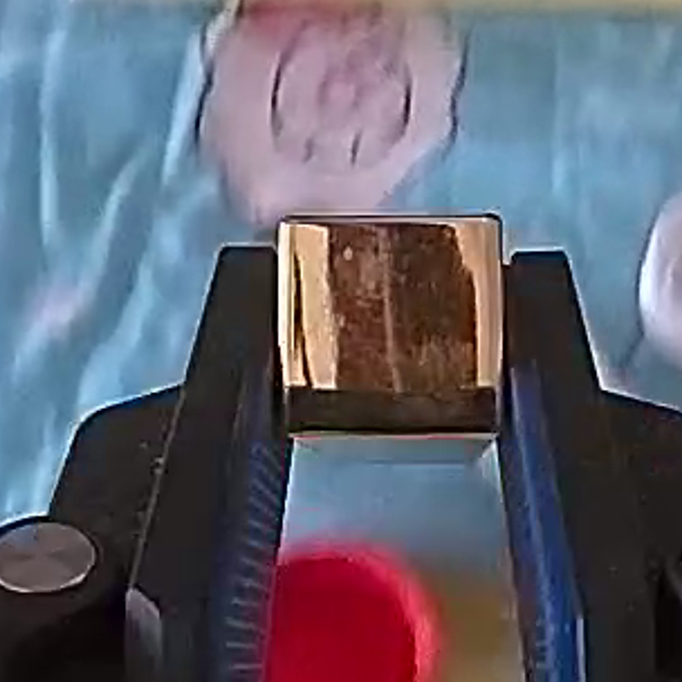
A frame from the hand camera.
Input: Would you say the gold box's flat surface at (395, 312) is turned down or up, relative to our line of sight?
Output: Up
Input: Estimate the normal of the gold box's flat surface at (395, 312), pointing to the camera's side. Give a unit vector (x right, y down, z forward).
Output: [-0.02, -0.42, -0.91]
